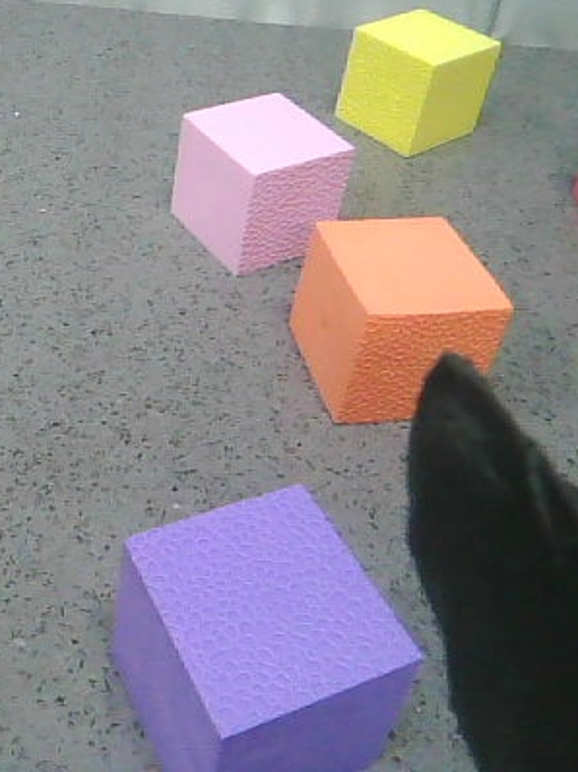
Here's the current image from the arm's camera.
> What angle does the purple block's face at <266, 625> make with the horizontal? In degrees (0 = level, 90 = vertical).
0 degrees.
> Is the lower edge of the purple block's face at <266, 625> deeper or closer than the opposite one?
Closer.
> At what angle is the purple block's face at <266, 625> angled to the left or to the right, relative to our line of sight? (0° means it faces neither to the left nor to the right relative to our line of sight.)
12 degrees to the right.
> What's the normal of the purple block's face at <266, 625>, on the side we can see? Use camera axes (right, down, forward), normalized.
(0.18, -0.71, -0.68)
